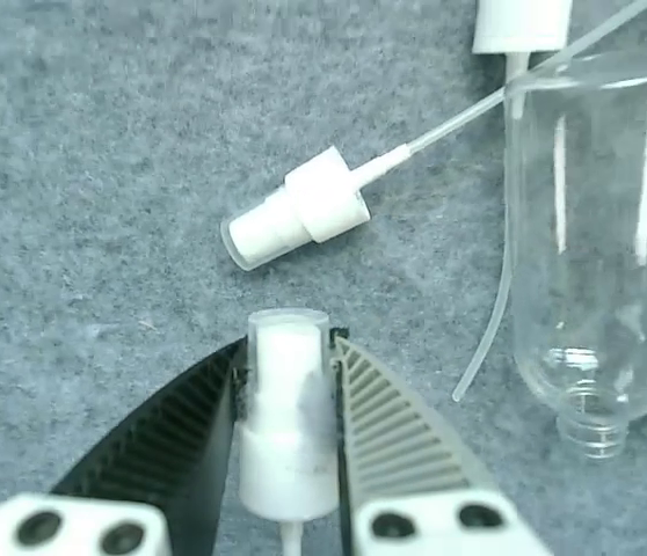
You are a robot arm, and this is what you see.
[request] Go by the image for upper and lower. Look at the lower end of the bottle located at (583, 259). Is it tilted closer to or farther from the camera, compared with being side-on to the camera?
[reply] Farther
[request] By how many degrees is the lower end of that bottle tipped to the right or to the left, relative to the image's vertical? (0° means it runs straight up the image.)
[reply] 0°
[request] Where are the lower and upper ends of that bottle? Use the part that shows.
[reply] (584, 456) and (581, 58)
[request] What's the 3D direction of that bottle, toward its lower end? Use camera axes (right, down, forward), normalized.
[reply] [0.13, 0.95, 0.27]
